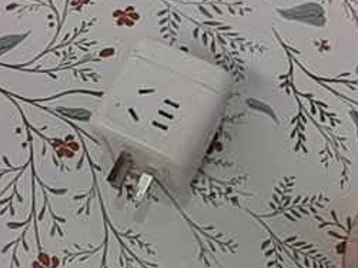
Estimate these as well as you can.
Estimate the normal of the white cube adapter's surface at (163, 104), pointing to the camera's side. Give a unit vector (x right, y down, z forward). [-0.01, -0.30, -0.95]
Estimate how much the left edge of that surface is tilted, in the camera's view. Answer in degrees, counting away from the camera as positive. 3
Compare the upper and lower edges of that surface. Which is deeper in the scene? upper
